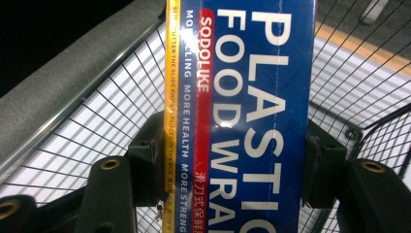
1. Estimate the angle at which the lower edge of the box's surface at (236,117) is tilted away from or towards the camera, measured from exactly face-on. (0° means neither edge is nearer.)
5 deg away
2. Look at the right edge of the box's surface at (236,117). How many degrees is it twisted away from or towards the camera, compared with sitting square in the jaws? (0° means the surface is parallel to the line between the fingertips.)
3 deg towards
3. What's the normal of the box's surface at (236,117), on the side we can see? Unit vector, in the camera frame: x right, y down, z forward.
(-0.05, 0.08, -1.00)
